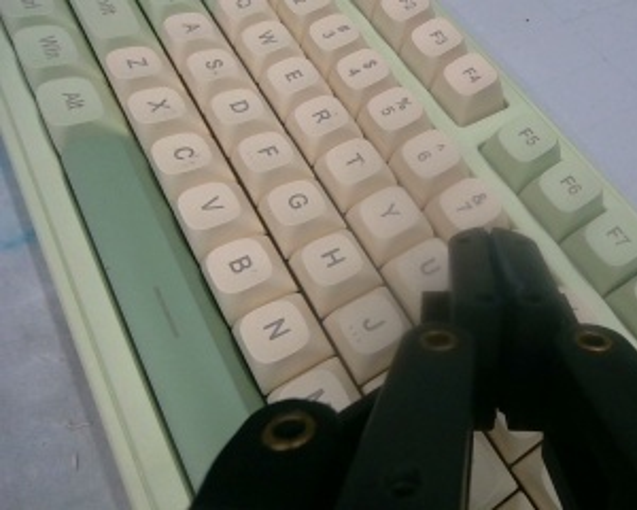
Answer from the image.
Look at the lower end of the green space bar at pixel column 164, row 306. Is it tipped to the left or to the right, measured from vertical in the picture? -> right
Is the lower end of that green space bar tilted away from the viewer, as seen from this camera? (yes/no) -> no
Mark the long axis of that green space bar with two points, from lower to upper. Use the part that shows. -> column 236, row 464 and column 87, row 133
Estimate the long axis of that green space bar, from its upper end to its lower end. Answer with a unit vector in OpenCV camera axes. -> [0.45, 0.76, -0.47]
